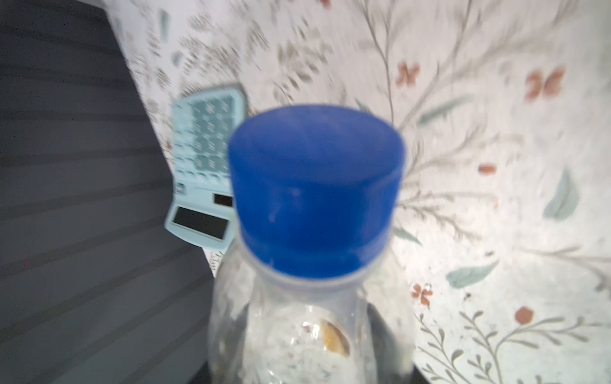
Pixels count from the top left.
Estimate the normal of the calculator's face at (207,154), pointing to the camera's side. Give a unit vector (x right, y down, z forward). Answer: (-0.52, 0.10, -0.85)
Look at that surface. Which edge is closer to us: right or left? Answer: The right edge
